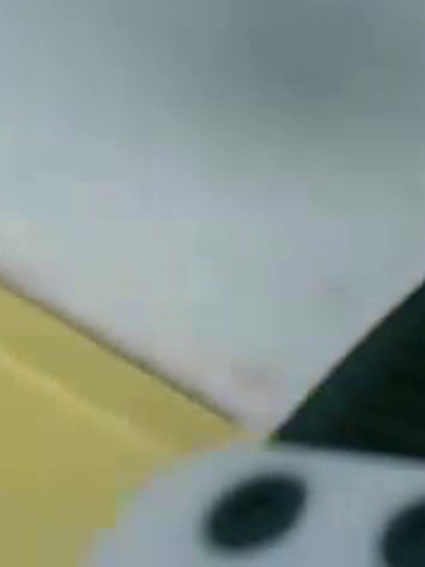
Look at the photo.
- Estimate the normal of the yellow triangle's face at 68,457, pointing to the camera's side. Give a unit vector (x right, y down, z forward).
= (-0.44, 0.66, -0.60)
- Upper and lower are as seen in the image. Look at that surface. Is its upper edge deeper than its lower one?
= No.
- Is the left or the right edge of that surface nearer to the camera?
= Right.
